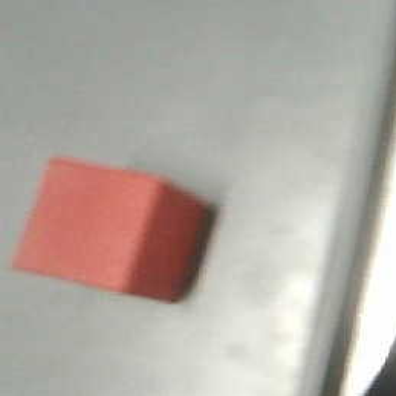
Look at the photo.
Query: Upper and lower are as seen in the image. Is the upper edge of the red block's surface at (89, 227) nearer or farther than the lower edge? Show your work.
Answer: Normal (right, down, forward): (-0.33, -0.31, -0.89)
Result: farther
